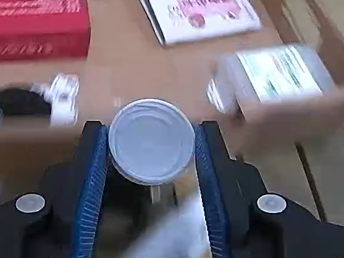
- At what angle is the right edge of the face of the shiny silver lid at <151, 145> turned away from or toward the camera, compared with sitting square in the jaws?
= Away by 4 deg.
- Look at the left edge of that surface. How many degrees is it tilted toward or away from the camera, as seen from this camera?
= Toward by 5 deg.
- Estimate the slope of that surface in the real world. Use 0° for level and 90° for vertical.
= 17 deg.
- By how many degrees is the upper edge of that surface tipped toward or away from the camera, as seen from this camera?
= Away by 9 deg.
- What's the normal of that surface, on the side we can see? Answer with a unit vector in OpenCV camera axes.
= [0.14, -0.21, -0.97]
